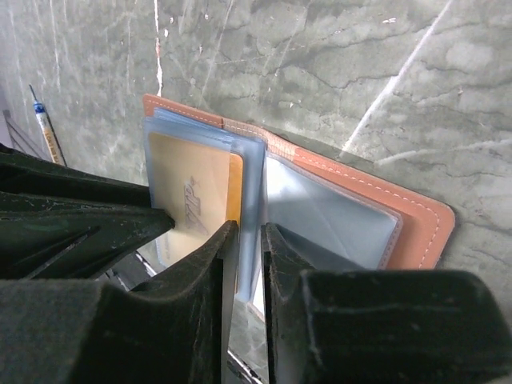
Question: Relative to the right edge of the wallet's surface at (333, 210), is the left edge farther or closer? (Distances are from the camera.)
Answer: farther

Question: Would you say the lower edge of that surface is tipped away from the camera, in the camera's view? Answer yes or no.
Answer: yes

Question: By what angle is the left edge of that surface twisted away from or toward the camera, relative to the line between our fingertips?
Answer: away by 45°

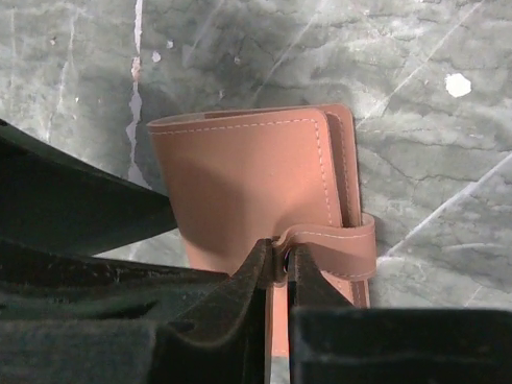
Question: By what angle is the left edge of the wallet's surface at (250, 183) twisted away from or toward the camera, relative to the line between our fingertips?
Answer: away by 18°

